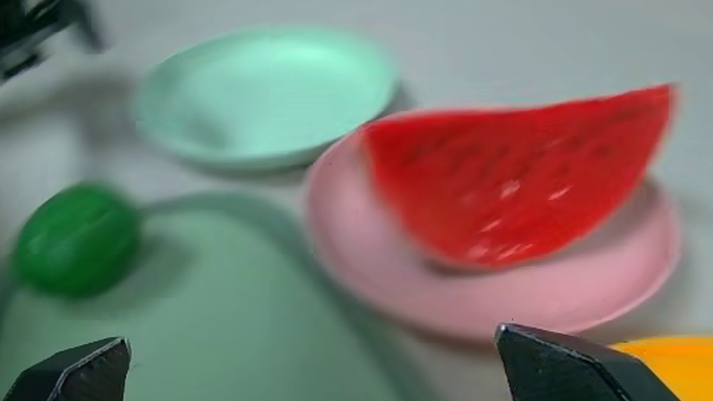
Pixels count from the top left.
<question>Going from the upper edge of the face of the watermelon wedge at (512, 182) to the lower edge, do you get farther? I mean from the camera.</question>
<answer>Yes</answer>
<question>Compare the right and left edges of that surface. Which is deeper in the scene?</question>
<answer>The right edge</answer>
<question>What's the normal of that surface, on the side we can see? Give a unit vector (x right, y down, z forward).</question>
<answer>[0.19, 0.20, -0.96]</answer>
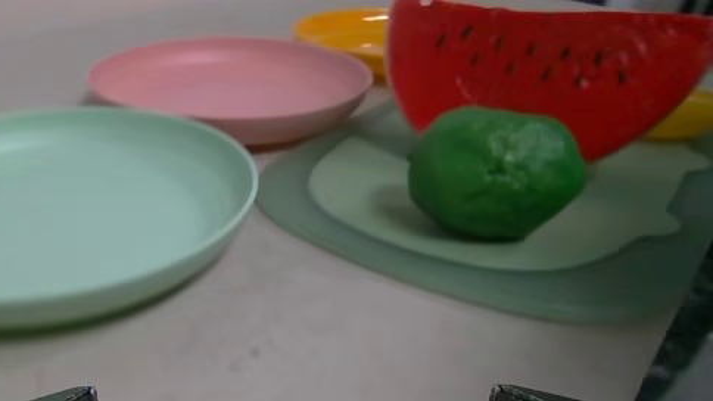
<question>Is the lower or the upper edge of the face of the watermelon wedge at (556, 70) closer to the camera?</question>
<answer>The lower edge</answer>
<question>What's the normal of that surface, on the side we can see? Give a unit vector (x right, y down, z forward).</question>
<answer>[-0.28, -0.10, -0.95]</answer>
